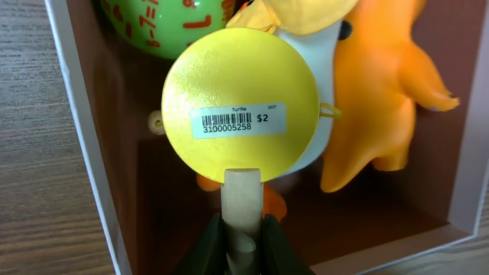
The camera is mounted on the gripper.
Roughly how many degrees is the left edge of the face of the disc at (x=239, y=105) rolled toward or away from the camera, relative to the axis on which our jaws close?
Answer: Toward by 4 degrees.
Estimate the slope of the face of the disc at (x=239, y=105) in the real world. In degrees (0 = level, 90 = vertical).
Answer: 13 degrees.
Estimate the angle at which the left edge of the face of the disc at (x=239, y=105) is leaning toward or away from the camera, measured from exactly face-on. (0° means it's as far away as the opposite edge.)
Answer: Toward by 2 degrees.
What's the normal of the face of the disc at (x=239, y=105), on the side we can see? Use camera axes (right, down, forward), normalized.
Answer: x=0.06, y=0.17, z=-0.98
